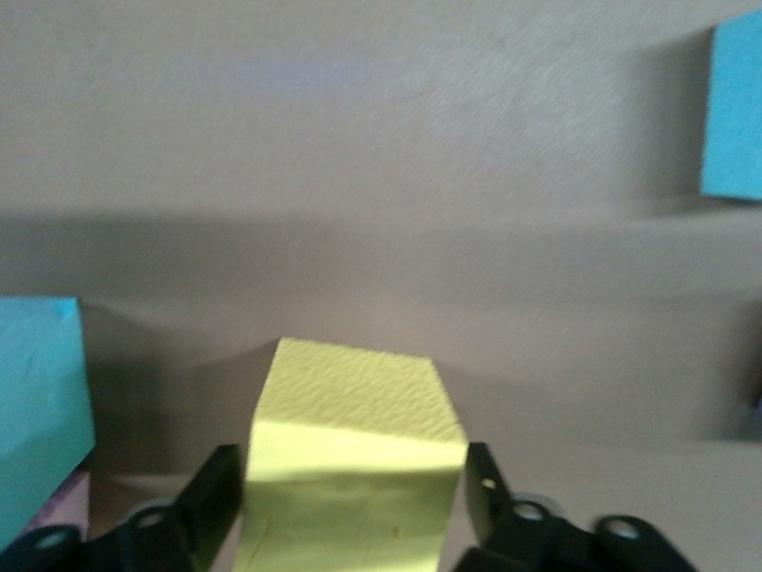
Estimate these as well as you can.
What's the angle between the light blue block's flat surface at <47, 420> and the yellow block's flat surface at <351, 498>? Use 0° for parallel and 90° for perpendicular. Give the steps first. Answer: Normal (right, down, forward): x=0.99, y=0.00, z=0.11
Other normal: x=0.09, y=0.16, z=-0.98
Result: 89 deg
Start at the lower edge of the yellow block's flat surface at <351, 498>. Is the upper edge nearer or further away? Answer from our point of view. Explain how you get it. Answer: Normal (right, down, forward): x=0.09, y=0.16, z=-0.98
Result: nearer
